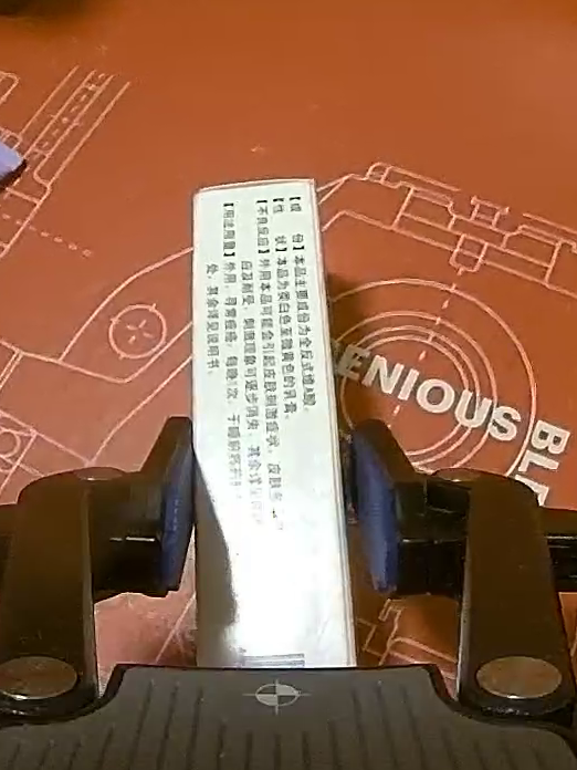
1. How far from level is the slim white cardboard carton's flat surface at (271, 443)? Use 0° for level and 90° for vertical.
2 degrees
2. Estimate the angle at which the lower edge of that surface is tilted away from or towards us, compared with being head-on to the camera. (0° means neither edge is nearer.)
Towards us by 20 degrees
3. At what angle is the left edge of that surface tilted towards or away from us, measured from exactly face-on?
Away from us by 5 degrees
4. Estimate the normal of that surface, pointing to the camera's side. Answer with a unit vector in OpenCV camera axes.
[-0.06, -0.40, -0.91]
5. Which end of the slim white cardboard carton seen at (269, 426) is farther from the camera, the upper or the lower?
The upper end
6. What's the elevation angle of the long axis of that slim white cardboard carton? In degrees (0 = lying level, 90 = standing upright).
2 degrees
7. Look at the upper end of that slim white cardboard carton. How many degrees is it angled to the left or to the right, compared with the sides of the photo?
To the left by 3 degrees
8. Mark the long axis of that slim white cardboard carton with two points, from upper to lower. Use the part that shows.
(258, 180) and (281, 670)
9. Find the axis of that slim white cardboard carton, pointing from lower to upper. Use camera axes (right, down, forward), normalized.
[-0.05, -0.91, 0.40]
